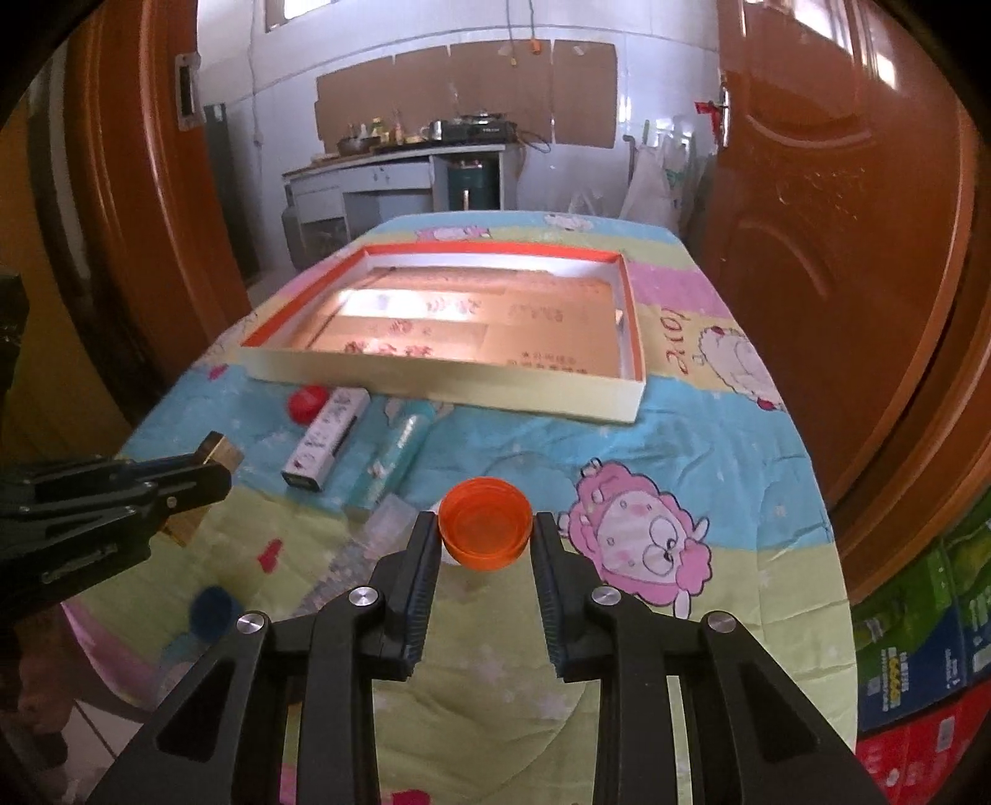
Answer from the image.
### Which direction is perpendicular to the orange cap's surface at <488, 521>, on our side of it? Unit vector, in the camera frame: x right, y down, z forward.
[-0.06, -0.65, -0.75]

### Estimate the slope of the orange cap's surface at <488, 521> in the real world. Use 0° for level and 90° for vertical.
8 degrees.

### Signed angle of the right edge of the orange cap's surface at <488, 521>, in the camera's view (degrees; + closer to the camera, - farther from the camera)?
5

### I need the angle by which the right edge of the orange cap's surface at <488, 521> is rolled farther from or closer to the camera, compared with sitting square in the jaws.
5 degrees closer.

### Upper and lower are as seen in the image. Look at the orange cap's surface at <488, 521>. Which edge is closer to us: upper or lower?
Lower.

